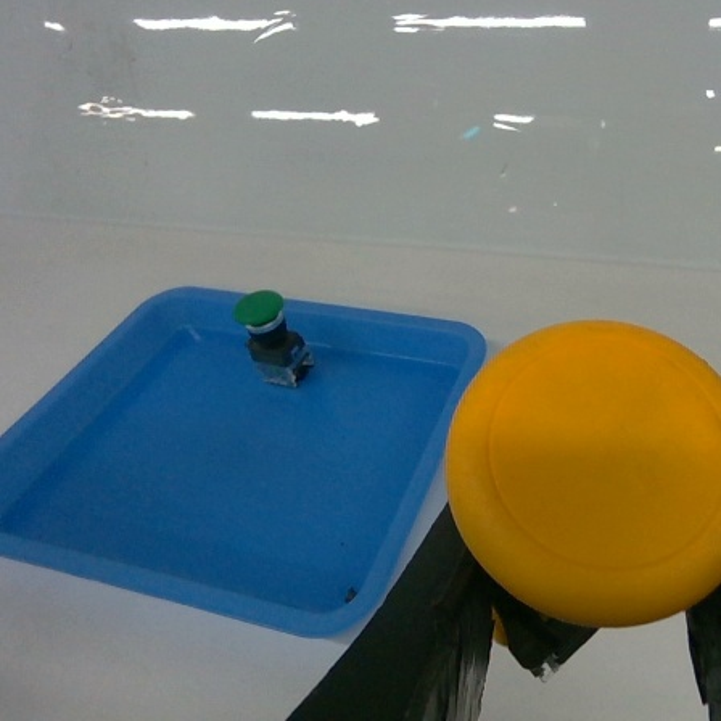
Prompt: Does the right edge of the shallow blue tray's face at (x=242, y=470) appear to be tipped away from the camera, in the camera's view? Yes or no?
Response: No

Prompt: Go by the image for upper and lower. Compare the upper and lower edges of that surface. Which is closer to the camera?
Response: The lower edge

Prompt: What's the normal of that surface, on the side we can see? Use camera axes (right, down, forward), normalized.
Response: (-0.25, -0.70, -0.66)

